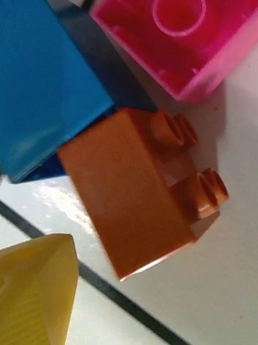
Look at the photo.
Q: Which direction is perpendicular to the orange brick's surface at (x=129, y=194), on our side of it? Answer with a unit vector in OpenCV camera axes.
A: x=-0.37, y=0.06, z=-0.93
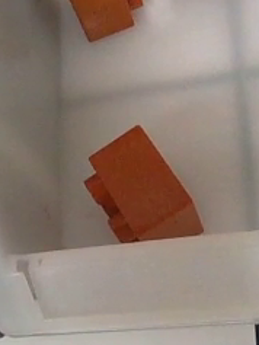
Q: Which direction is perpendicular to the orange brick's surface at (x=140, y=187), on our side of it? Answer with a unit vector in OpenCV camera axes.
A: x=-0.23, y=-0.34, z=-0.91
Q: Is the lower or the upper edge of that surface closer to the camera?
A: lower
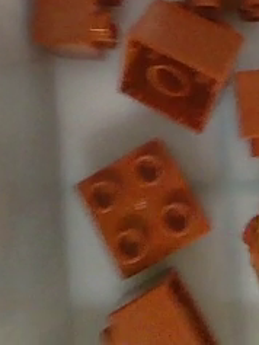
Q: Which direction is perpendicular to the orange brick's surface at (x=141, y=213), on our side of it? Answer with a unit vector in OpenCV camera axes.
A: x=-0.10, y=-0.04, z=-0.99
